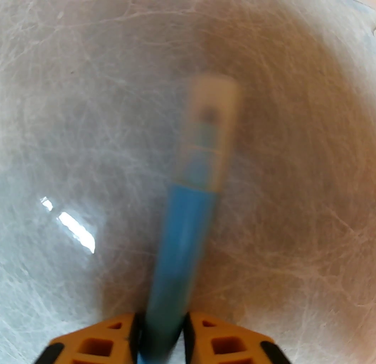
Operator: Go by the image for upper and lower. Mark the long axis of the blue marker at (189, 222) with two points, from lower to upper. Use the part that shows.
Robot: (148, 363) and (219, 75)
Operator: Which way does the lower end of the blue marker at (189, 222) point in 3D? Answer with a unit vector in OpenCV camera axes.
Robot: [-0.22, 0.97, -0.02]
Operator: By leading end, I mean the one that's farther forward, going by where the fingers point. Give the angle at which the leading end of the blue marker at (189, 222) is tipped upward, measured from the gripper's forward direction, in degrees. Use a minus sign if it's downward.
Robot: 66
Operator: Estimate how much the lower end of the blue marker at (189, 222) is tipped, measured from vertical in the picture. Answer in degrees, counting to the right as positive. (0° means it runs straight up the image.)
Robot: -14
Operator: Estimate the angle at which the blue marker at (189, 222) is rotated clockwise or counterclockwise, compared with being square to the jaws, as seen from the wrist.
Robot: 14° CW
